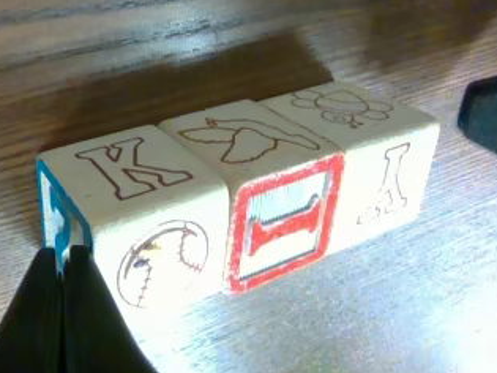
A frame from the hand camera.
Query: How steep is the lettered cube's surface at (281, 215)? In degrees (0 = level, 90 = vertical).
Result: 1 deg.
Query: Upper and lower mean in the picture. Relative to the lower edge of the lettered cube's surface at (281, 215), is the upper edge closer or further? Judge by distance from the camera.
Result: Closer.
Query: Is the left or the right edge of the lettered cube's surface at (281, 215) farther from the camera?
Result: The right edge.
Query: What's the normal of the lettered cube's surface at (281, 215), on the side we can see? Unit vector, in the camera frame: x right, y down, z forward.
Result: x=0.63, y=0.46, z=-0.63
